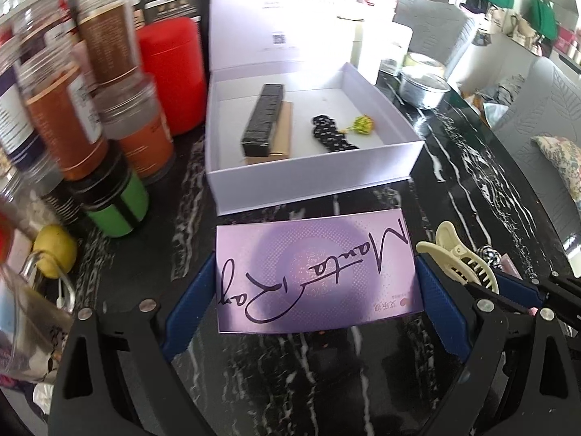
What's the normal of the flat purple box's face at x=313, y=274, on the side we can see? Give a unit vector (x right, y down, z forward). [-0.05, -0.33, -0.94]
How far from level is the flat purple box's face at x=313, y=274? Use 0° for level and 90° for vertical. 14 deg.
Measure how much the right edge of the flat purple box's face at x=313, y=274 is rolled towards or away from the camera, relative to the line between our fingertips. 1 deg away.
